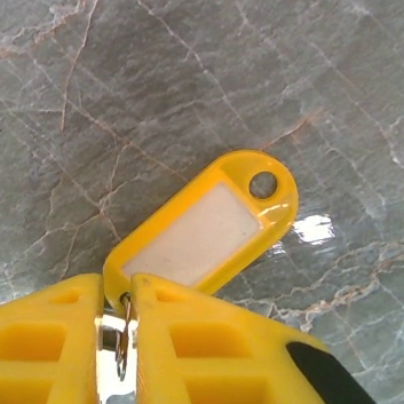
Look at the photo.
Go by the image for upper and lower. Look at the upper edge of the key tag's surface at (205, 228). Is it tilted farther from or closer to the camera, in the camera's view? closer
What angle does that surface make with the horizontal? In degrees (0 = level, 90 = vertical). 2 deg
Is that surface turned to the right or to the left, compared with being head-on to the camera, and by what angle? right by 7 deg
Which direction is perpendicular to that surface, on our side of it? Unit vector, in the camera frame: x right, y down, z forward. (0.11, 0.29, -0.95)
